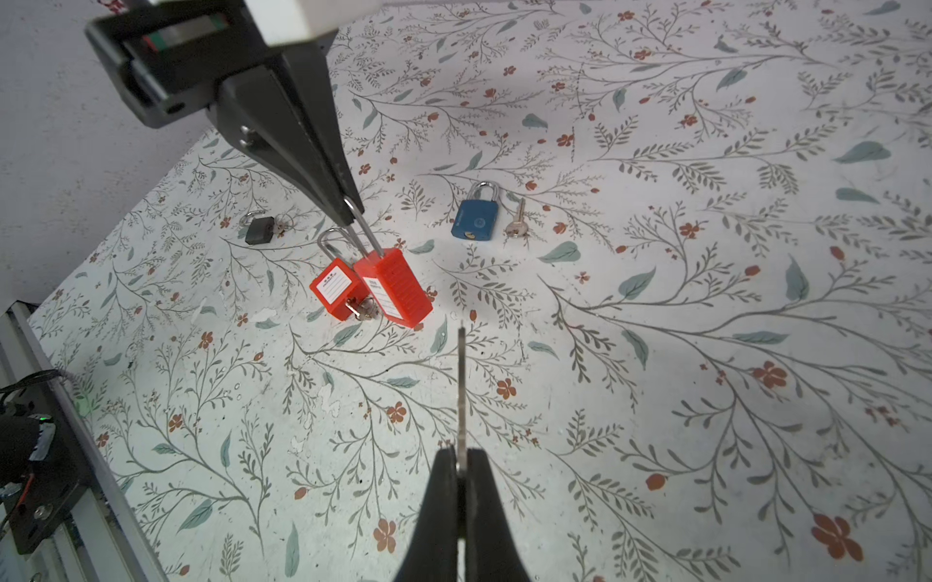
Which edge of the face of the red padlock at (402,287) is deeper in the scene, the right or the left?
The right edge
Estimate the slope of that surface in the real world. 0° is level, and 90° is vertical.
64°
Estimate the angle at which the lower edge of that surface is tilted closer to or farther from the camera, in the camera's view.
8° farther from the camera
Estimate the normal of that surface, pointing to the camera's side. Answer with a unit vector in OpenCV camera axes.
x=0.63, y=0.12, z=-0.77
